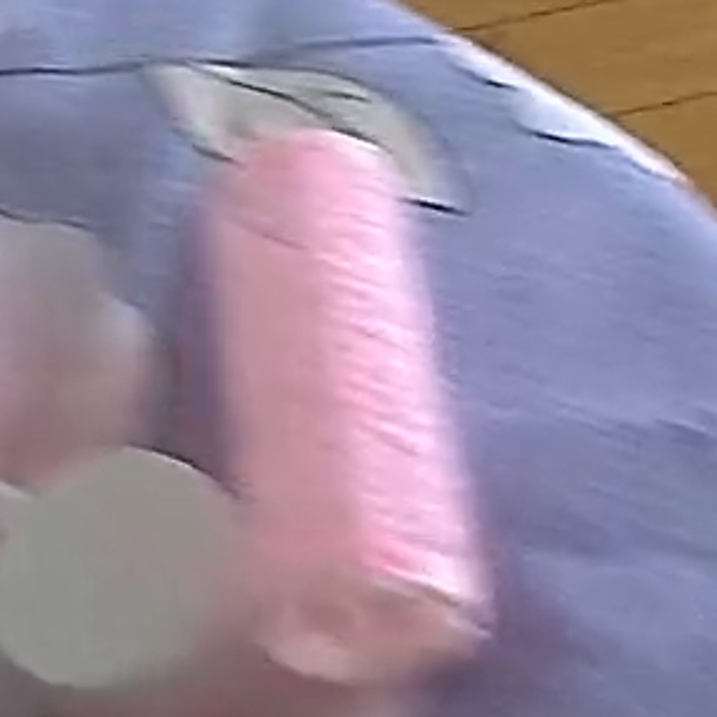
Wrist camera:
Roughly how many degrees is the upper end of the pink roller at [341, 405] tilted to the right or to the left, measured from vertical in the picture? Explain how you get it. Ends: upper [301, 127]; lower [386, 682]
Result: To the left by 9 deg
